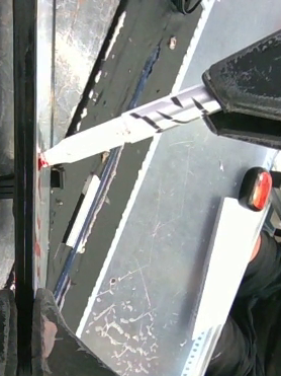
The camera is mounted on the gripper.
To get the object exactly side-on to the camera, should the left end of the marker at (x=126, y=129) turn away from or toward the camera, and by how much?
turn it 1 degree toward the camera
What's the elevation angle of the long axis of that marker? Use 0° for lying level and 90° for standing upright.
49 degrees
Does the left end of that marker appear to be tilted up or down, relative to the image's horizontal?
down
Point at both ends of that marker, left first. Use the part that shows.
(x=43, y=161) and (x=217, y=94)
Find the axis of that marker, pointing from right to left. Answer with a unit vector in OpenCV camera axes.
[-0.95, 0.32, 0.03]
